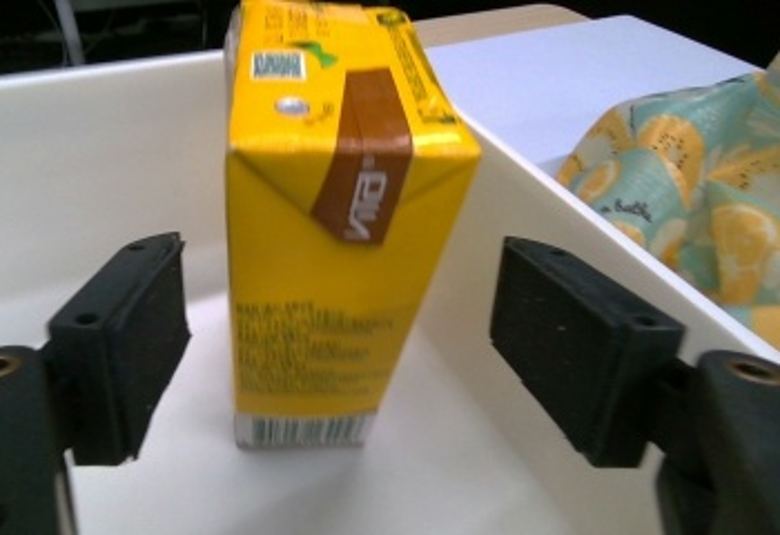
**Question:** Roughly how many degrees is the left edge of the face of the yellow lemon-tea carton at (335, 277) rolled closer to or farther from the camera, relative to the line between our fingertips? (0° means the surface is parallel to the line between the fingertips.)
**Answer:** 2° closer

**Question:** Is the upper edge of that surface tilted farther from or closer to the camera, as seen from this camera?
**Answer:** Closer

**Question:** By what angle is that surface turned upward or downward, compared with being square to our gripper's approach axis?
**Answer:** 23° down

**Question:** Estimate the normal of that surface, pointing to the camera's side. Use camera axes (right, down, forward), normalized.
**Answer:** x=0.16, y=0.66, z=-0.74

